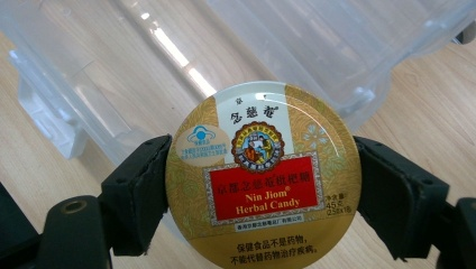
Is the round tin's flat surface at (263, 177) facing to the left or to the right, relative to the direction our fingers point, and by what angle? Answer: 0 degrees.
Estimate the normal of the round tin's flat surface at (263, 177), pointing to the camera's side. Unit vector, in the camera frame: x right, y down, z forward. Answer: x=0.01, y=0.02, z=-1.00
